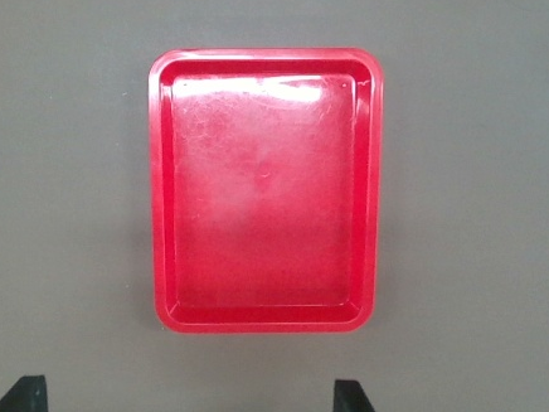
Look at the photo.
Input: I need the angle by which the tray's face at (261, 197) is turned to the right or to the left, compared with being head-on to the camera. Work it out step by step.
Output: Normal (right, down, forward): x=0.10, y=0.16, z=-0.98
Result: 4 deg to the right
